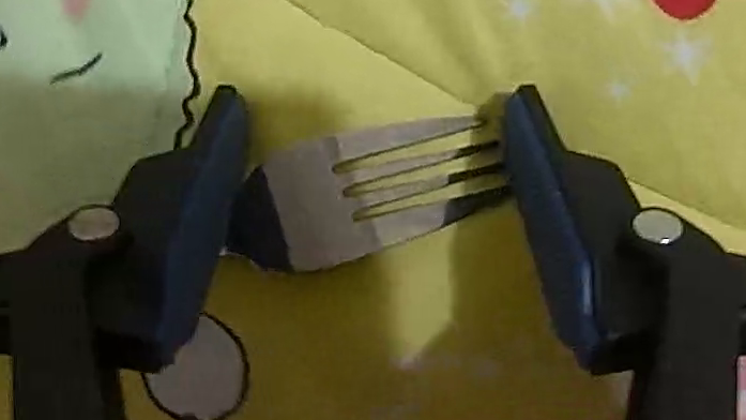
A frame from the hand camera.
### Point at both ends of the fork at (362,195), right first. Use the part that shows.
(500,149) and (223,232)

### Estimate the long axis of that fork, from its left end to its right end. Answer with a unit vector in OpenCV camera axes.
(0.95, -0.30, -0.03)

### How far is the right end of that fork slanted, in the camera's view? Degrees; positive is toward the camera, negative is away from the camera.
2

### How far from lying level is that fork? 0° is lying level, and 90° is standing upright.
3°

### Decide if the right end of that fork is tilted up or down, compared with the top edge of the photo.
Up

